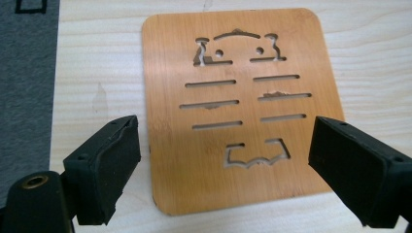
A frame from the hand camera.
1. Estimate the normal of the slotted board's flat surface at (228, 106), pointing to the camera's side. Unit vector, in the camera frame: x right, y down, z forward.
[0.09, -0.21, -0.97]
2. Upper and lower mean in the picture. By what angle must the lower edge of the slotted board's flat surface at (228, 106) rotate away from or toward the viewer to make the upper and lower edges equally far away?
Turn it 15 deg away from the viewer.
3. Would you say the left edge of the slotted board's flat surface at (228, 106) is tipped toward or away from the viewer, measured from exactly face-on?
Toward.
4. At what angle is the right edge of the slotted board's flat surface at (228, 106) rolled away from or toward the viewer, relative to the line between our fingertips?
5 deg away.
